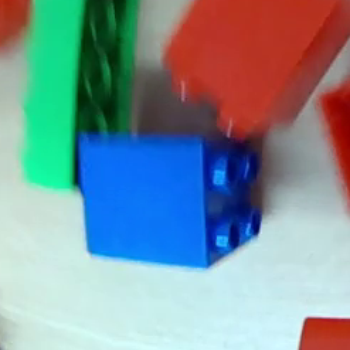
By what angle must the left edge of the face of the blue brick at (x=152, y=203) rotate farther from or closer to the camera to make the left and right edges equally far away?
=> turn it 31 degrees closer to the camera
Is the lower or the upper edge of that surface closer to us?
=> upper
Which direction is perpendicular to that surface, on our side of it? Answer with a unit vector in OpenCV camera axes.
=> (-0.47, 0.12, -0.87)
